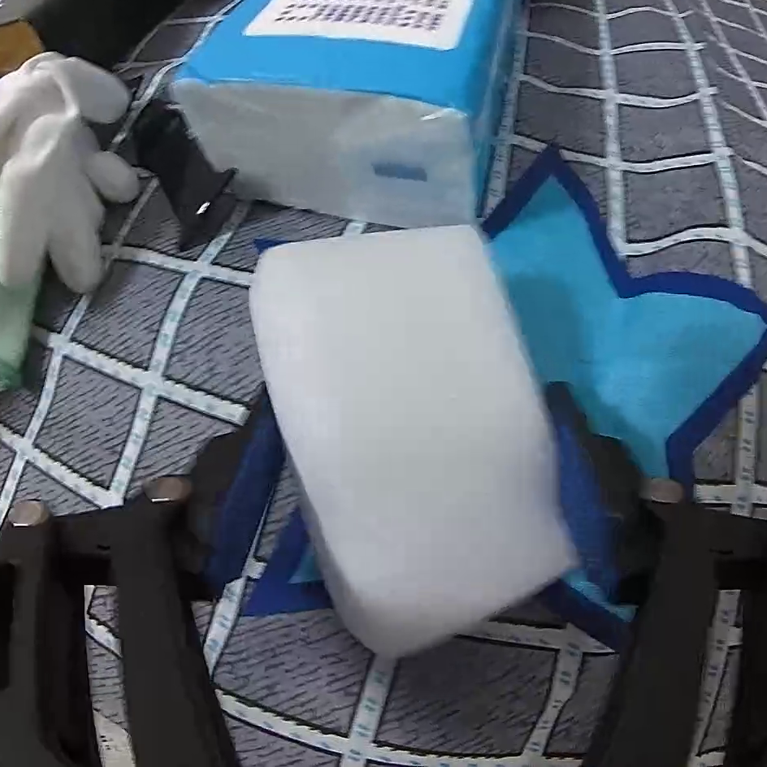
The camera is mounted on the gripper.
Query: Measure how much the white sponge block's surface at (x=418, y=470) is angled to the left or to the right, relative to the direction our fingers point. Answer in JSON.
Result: {"direction": "right", "degrees": 7}
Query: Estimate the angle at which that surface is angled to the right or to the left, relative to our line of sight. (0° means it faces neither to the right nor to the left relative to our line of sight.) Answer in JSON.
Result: {"direction": "right", "degrees": 6}
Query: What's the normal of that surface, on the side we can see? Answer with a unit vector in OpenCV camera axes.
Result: x=0.04, y=-0.18, z=-0.98
